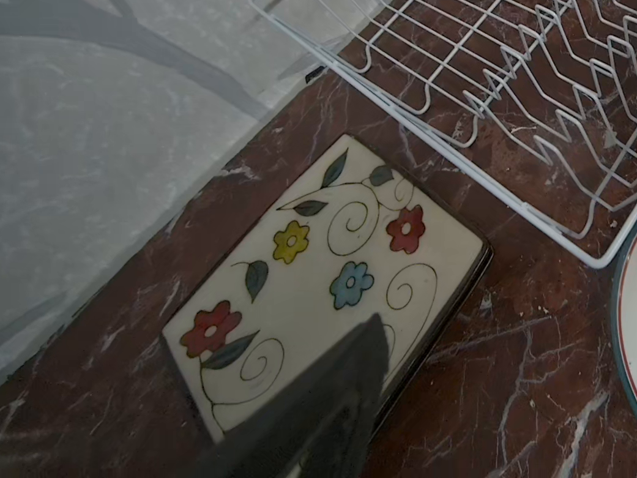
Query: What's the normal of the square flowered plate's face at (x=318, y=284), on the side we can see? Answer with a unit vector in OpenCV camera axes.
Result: [-0.63, -0.31, -0.71]
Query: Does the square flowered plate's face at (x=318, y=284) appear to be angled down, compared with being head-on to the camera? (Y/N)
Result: N
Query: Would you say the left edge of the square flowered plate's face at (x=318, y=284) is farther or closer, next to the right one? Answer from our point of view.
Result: farther
